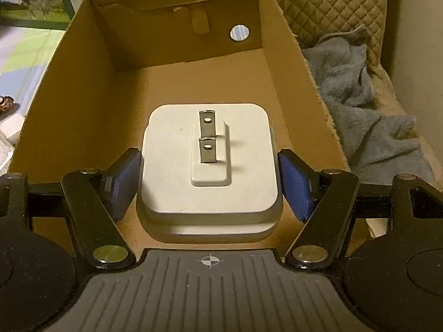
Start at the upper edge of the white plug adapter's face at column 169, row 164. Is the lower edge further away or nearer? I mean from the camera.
Nearer.
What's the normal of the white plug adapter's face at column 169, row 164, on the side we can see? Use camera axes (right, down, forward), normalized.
(0.00, -0.56, -0.83)
